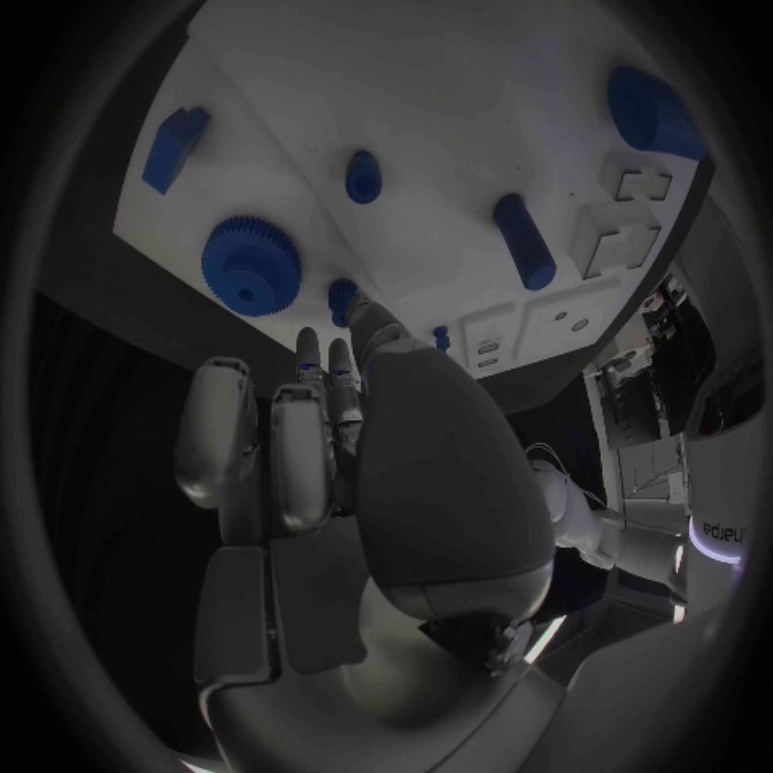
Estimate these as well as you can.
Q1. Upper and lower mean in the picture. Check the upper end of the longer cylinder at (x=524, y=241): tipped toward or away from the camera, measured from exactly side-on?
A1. away

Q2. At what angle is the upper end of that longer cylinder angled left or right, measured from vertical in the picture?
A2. 25° left

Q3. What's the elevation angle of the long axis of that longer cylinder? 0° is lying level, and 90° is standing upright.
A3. 85°

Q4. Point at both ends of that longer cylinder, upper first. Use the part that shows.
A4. (x=501, y=197) and (x=544, y=287)

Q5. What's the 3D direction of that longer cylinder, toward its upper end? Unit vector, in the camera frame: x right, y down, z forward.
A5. x=-0.14, y=-0.95, z=0.27

